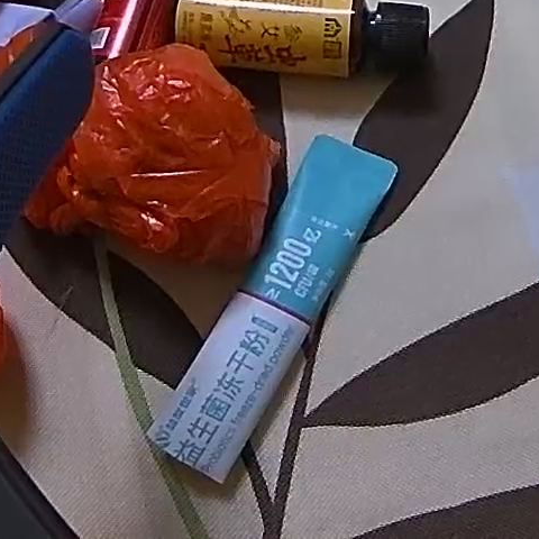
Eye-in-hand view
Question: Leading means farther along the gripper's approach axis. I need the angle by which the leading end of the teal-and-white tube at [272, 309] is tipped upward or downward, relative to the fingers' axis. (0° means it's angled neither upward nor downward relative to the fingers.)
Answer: 20 degrees up

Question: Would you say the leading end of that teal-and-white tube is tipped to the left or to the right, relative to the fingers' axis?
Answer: Right

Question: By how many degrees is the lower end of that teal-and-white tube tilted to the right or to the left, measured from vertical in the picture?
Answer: 31 degrees left

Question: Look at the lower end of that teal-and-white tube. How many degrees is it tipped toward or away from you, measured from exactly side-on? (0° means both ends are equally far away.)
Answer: 12 degrees toward

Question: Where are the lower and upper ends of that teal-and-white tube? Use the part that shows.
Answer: [177, 463] and [363, 147]

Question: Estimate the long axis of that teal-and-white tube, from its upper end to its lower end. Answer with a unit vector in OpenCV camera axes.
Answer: x=-0.47, y=0.85, z=-0.24

